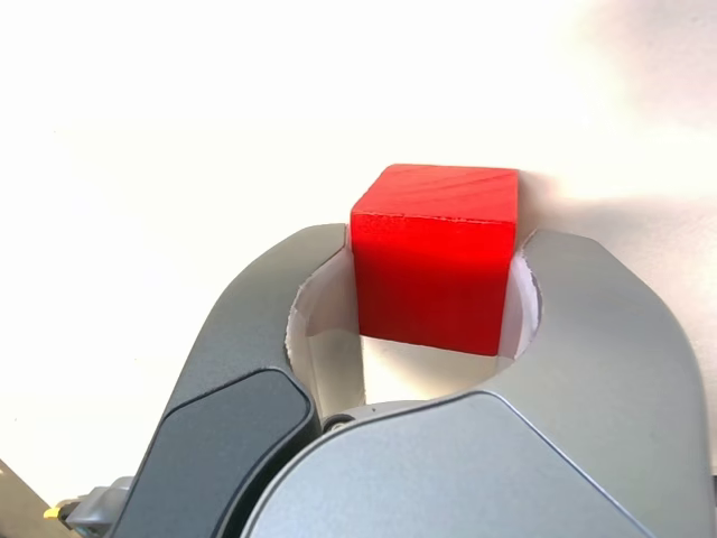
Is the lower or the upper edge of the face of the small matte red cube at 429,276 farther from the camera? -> lower
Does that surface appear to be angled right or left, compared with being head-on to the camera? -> left
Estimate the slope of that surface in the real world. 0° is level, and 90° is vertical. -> 4 degrees
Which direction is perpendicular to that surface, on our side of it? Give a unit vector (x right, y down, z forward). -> x=-0.28, y=0.45, z=-0.85
